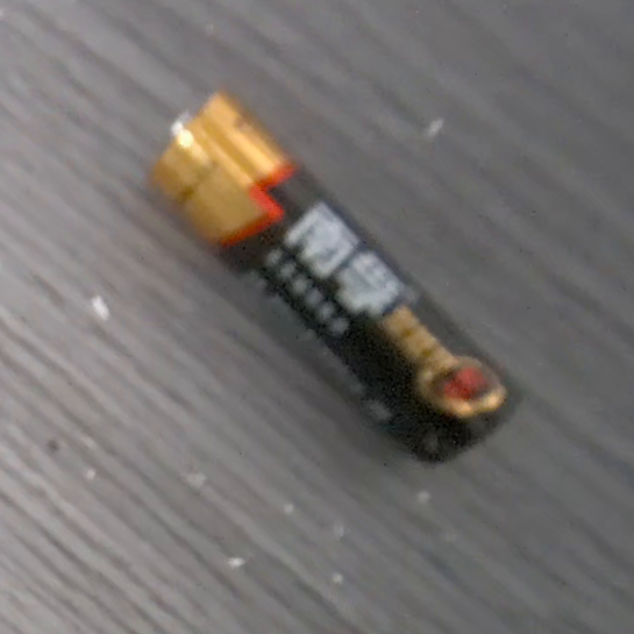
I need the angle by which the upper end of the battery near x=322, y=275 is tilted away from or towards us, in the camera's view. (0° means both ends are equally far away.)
towards by 6°
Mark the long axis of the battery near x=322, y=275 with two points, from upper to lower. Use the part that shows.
x=178, y=119 and x=475, y=442
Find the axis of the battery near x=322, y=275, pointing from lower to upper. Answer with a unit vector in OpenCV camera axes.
(-0.66, -0.74, -0.13)
